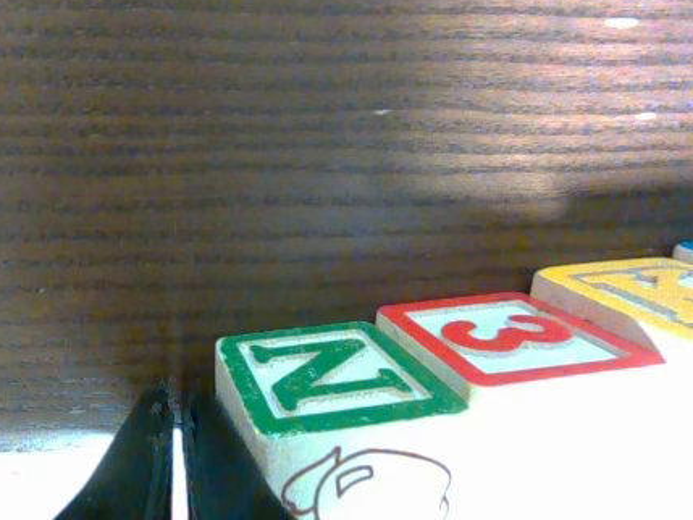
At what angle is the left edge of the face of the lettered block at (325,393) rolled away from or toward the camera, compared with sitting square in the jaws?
3° away
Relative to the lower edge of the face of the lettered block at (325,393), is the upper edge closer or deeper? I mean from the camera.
deeper
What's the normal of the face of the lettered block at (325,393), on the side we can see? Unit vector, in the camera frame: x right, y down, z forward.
[0.07, -0.93, -0.36]
